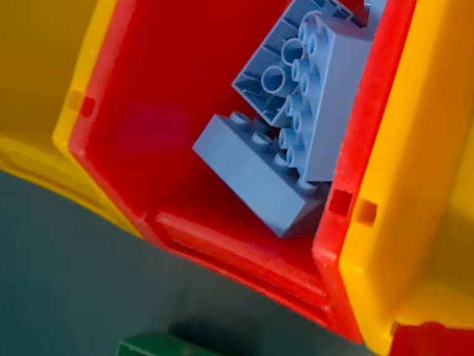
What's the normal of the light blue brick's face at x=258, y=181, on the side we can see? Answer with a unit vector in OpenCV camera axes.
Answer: x=-0.65, y=-0.02, z=-0.76
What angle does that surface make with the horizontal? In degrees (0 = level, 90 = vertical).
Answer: 1 degree
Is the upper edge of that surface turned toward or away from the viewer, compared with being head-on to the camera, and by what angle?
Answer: 1 degree away
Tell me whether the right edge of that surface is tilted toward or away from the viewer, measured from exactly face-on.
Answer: toward
